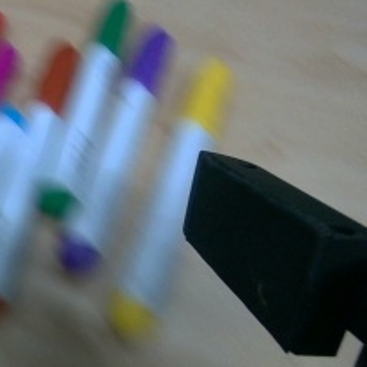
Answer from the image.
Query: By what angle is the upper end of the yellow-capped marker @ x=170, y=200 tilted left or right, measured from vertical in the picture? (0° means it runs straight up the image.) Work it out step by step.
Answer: Ends: upper x=218, y=60; lower x=122, y=337
Result: Right by 19°.
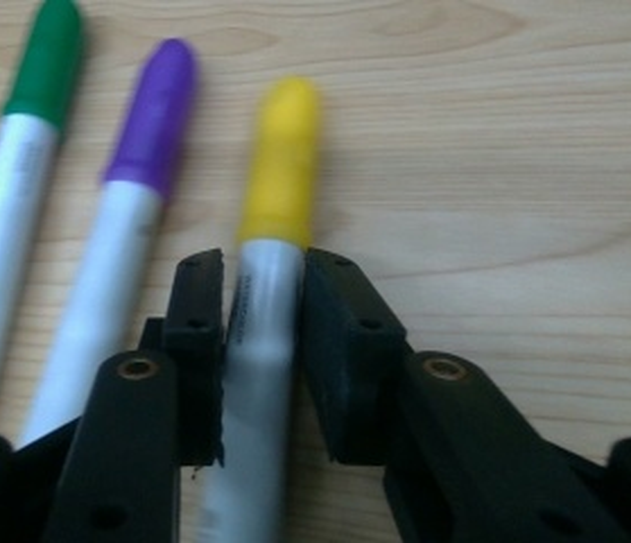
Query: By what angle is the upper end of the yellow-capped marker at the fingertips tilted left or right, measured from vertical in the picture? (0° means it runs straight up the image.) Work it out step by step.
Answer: Ends: upper x=295, y=77; lower x=272, y=245
Result: Right by 8°.
